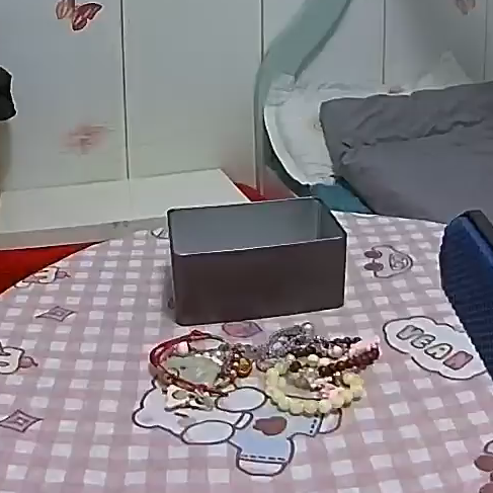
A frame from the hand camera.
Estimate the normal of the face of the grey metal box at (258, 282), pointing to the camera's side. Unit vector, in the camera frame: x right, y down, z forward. [0.16, 0.44, -0.89]
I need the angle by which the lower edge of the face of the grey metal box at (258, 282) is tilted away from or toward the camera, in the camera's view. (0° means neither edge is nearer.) away by 30 degrees
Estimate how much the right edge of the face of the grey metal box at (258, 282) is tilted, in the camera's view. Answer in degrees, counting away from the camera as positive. 12
